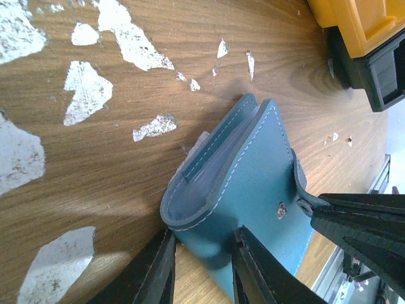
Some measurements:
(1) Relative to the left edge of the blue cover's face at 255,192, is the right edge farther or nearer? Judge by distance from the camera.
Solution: farther
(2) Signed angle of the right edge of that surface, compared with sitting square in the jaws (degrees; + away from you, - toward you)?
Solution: 48
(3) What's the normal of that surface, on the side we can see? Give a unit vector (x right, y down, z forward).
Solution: [0.74, 0.05, -0.67]
